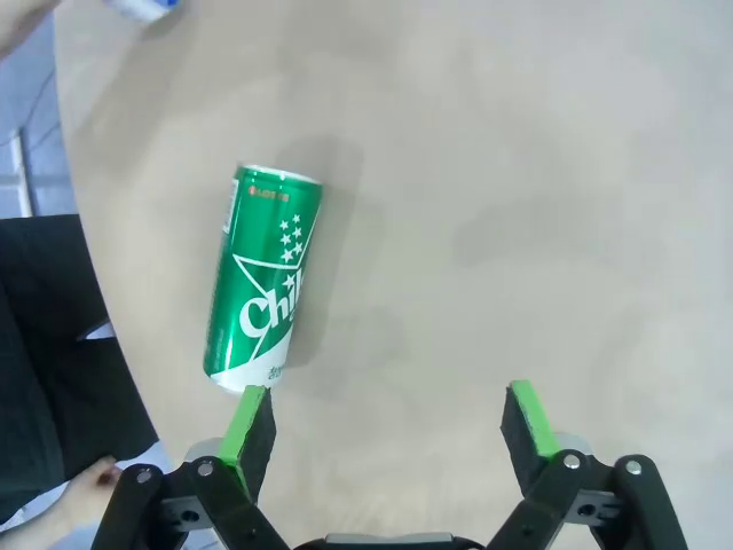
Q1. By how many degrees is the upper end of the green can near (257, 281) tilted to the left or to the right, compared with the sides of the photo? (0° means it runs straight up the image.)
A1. to the right by 12°

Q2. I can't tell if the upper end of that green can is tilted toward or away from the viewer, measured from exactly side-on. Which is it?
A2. toward the viewer

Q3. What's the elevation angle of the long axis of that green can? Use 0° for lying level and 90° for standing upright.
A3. 1°

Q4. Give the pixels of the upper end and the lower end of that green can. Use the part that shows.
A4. (282, 170) and (237, 393)

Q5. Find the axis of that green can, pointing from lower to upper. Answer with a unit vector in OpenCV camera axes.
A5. [0.25, -0.96, -0.15]

